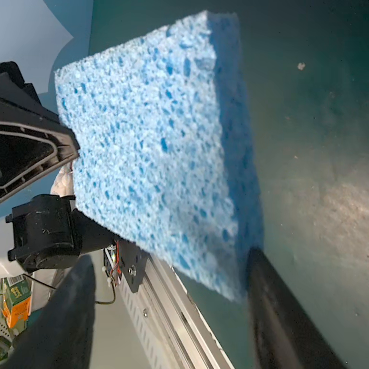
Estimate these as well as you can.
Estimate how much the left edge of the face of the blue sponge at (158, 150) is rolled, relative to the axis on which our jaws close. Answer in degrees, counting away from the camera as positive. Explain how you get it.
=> Normal (right, down, forward): (-0.71, 0.34, -0.62)
Line between the fingertips: (1.00, -0.01, 0.07)
Result: 49
